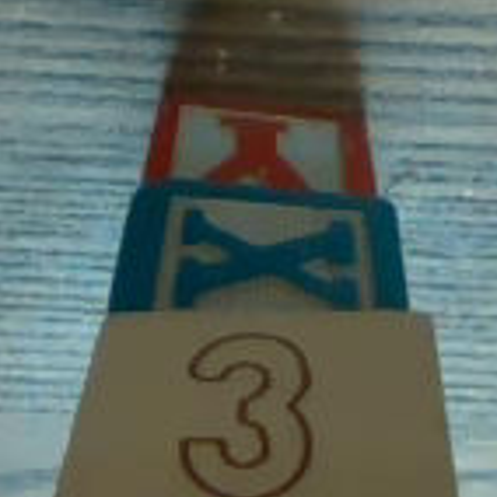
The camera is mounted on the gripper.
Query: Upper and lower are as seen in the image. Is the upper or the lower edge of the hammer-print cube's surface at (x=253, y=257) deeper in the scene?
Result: The upper edge
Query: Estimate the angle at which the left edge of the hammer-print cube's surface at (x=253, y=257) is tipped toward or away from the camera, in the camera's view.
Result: 1 deg toward the camera
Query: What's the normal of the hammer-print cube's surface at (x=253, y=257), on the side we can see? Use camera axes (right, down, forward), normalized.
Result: (0.01, -0.75, -0.66)
